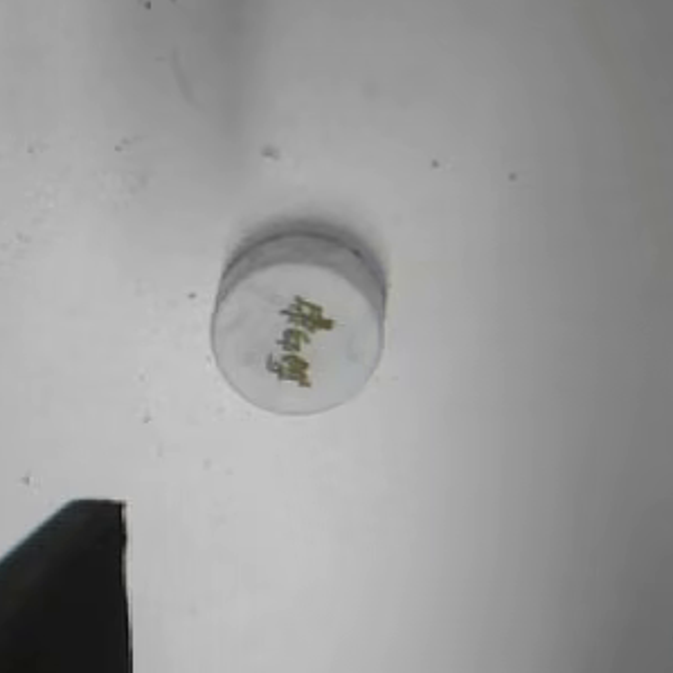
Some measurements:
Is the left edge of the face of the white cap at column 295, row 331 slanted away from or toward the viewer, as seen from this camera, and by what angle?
Away from the viewer by 3°.
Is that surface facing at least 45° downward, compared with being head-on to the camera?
No.
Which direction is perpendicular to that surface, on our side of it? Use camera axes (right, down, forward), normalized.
[-0.02, 0.39, -0.92]
